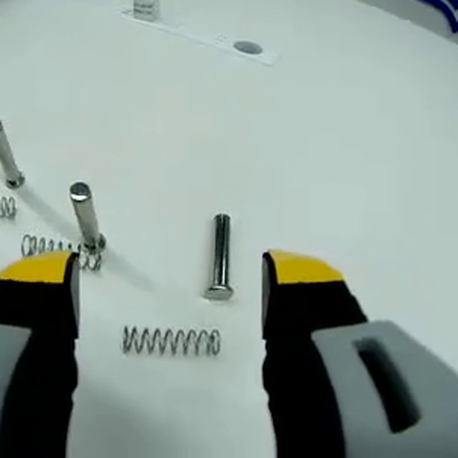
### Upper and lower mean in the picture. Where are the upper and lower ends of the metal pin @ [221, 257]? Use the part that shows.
[222, 214] and [218, 299]

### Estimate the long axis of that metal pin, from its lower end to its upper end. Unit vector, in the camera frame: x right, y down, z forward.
[0.01, -0.81, 0.59]

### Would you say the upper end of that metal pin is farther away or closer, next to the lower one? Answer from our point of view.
Farther away

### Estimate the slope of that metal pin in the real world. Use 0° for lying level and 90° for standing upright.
4 degrees

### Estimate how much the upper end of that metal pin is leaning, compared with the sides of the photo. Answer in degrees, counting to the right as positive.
3

